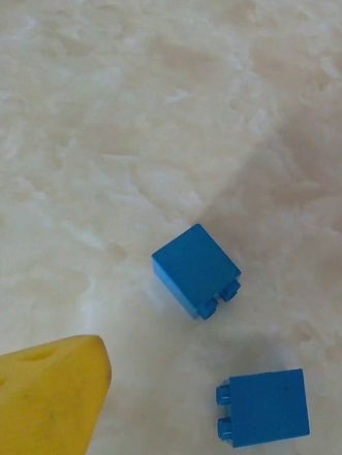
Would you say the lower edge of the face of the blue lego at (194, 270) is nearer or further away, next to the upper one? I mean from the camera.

Nearer

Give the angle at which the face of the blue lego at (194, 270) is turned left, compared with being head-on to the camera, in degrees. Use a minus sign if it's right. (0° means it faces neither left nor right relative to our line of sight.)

-2

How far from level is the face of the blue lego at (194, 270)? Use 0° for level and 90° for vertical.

1°

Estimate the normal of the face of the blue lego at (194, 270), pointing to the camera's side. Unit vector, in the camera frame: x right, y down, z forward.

[-0.01, -0.37, -0.93]

